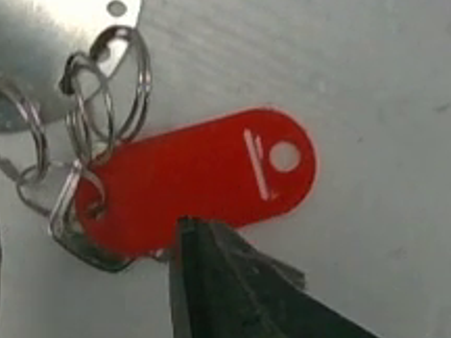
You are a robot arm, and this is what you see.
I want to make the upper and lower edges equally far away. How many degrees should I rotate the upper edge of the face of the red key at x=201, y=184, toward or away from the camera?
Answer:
turn it 3 degrees away from the camera
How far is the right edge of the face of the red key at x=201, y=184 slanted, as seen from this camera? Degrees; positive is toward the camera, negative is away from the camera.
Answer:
-6
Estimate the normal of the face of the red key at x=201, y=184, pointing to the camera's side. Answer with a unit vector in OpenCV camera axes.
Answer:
[0.12, 0.03, -0.99]
